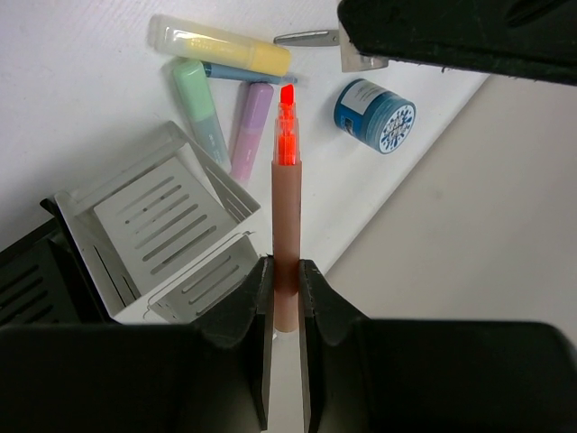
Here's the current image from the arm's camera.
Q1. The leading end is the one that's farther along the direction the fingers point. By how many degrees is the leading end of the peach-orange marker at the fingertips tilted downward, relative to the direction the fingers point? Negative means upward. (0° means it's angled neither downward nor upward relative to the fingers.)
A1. -62

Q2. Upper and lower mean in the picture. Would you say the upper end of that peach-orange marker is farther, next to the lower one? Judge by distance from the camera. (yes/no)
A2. no

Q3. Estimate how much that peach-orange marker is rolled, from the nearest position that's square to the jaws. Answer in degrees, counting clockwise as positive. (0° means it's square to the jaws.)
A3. 0

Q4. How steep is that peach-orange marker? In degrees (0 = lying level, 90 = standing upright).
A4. 20 deg

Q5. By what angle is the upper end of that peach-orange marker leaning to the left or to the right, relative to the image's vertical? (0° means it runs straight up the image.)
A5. 0 deg

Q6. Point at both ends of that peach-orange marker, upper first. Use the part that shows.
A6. (x=285, y=85) and (x=287, y=331)

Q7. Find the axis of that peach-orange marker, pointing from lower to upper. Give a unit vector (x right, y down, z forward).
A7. [0.00, -0.93, -0.36]

